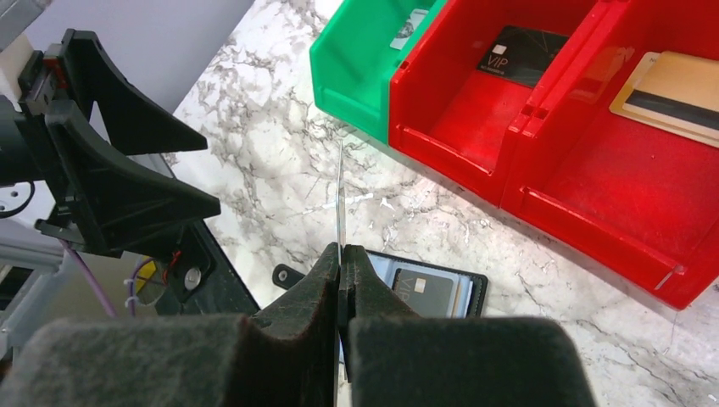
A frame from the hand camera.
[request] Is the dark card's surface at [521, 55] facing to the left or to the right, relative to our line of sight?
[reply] left
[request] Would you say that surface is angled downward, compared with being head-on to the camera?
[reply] no
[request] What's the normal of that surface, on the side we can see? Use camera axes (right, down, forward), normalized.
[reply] [-0.51, -0.33, -0.79]
